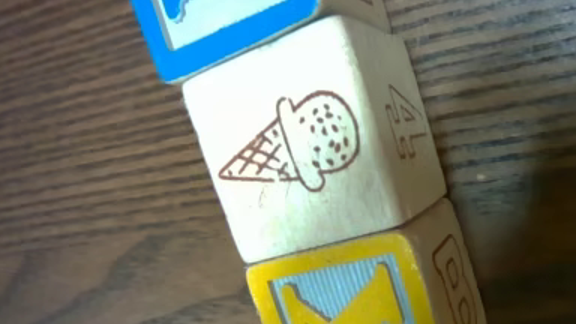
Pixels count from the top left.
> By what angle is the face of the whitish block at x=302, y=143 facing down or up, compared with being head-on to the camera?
1 degree down
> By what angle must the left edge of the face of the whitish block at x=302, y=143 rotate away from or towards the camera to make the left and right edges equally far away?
turn it 27 degrees towards the camera
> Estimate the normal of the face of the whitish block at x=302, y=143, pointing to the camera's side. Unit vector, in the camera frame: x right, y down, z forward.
x=-0.48, y=0.05, z=-0.88
